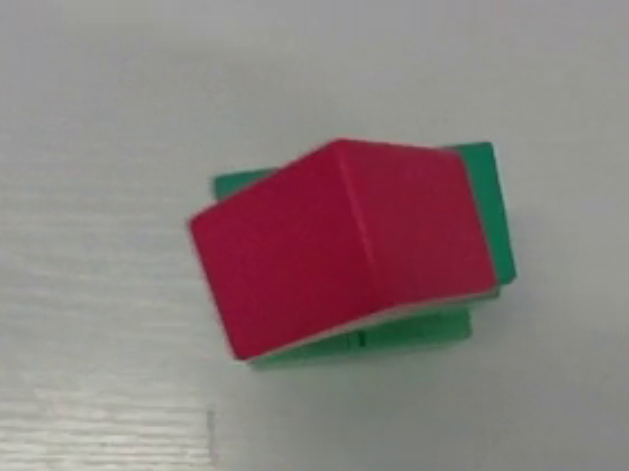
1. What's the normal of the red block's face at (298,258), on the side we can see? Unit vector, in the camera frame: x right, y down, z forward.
[-0.60, 0.07, -0.80]
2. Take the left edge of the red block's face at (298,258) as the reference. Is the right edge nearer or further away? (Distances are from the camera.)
Nearer
